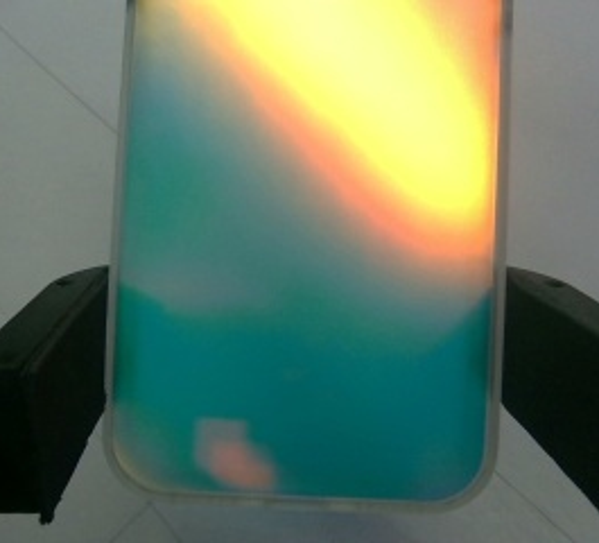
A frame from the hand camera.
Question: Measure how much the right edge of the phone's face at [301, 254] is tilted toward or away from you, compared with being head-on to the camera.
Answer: Away from me by 2 deg

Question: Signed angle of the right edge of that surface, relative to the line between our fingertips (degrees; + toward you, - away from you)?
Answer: 4

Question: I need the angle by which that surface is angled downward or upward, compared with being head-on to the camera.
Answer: Upward by 2 deg

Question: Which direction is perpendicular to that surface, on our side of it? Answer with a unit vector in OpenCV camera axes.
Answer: x=0.03, y=0.00, z=-1.00

